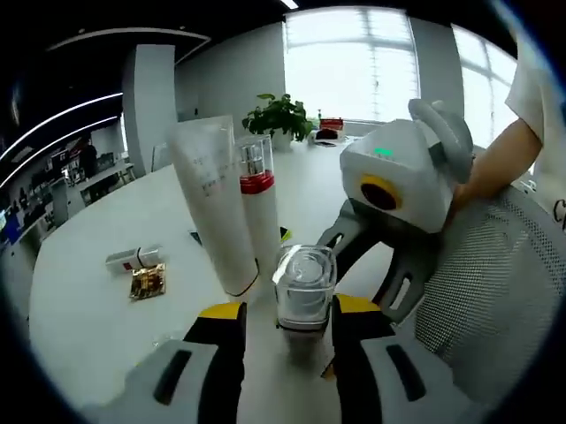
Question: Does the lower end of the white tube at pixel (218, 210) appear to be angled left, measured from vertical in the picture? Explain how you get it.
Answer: Ends: lower (249, 299); upper (198, 118)
Result: No

